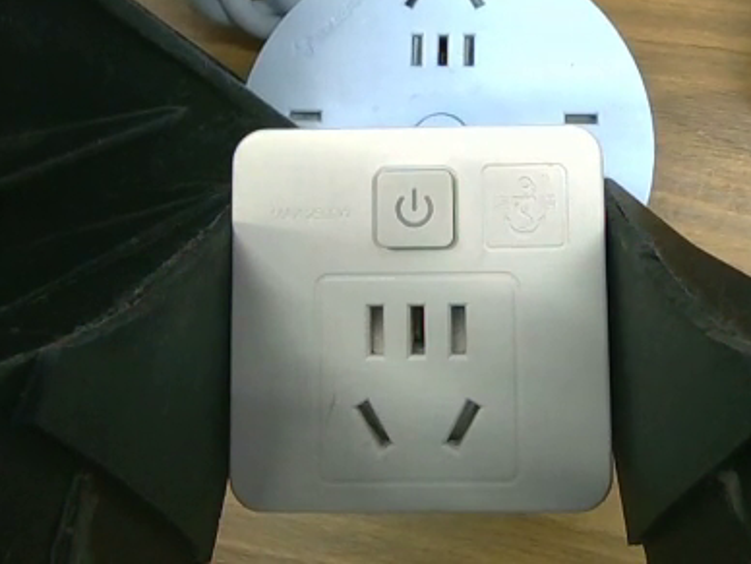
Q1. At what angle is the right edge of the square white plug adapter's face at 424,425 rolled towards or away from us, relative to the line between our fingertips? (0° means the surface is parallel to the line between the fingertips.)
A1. 0°

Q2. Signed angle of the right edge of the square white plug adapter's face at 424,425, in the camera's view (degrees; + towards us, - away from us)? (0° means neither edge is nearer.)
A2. 3

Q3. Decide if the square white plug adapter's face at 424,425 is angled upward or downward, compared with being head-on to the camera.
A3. down

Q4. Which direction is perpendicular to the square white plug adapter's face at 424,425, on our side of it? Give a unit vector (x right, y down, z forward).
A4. (-0.11, 0.12, -0.99)

